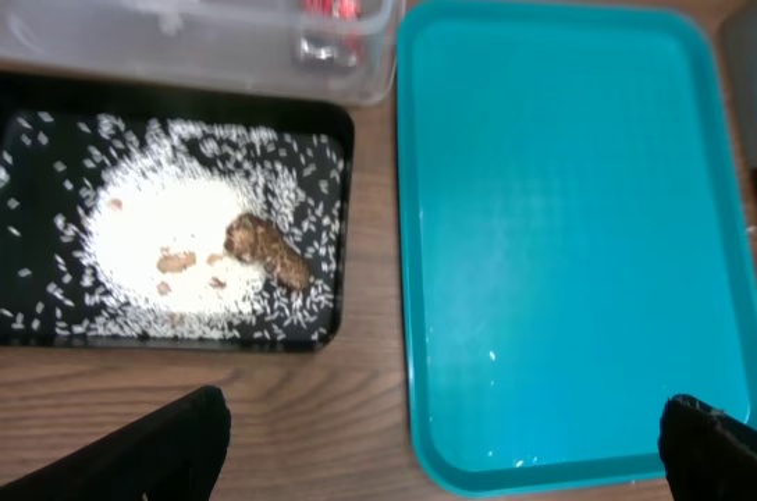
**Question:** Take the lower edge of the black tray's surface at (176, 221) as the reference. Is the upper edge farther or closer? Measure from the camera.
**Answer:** farther

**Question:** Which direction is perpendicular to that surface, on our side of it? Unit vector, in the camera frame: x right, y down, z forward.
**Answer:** (0.01, -0.22, -0.98)

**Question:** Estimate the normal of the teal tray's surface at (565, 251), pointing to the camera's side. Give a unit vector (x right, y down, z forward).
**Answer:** (0.01, -0.21, -0.98)

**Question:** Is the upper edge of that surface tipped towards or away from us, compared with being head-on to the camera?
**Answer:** away from us

